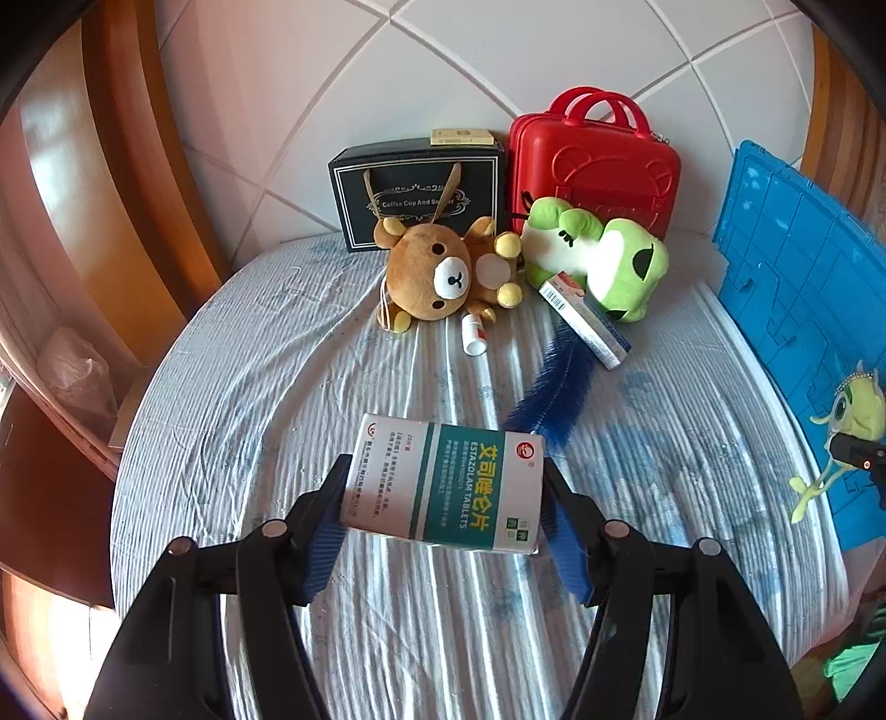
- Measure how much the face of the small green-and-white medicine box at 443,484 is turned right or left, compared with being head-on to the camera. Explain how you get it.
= Normal (right, down, forward): [-0.04, -0.57, -0.82]
Result: left by 2 degrees
